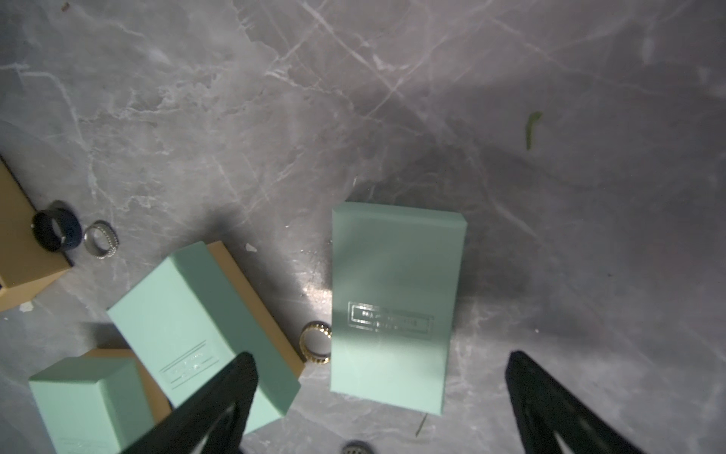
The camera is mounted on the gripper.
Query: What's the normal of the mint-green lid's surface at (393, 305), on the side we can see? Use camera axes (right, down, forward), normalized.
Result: [-0.23, 0.22, -0.95]
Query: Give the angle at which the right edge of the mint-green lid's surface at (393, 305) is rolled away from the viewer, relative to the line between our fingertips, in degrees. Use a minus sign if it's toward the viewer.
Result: -11
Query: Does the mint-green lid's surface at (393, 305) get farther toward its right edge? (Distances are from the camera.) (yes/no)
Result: no
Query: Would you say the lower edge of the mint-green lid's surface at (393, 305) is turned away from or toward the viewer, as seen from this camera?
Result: away
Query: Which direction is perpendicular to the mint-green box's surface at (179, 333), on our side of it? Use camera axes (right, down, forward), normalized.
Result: [-0.24, 0.22, -0.95]
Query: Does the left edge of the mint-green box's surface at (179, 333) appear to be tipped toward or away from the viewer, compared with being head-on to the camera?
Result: away
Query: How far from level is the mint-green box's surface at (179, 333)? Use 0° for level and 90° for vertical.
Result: 1 deg
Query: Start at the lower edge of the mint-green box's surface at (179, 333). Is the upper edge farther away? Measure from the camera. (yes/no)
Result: no
